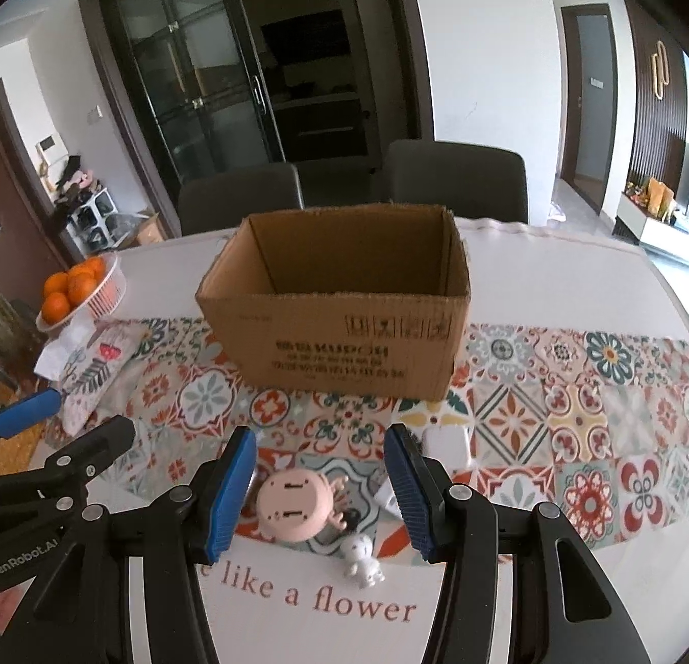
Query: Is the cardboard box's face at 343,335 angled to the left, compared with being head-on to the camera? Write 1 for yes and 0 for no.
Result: 1
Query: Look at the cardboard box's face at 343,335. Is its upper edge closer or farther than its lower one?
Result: Closer
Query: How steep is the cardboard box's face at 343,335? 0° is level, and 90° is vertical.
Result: 89°
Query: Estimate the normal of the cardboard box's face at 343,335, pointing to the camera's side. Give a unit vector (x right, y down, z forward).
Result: x=-0.16, y=0.75, z=-0.64
